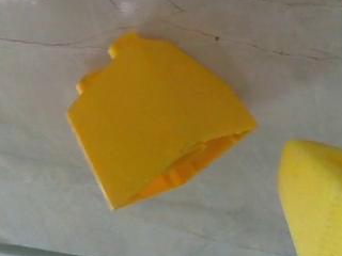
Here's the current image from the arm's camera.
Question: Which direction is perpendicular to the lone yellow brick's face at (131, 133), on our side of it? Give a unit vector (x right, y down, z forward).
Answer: x=-0.49, y=0.02, z=-0.87

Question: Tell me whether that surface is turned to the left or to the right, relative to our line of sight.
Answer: left

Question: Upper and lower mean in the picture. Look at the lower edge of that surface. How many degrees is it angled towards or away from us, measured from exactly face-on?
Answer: 2° away

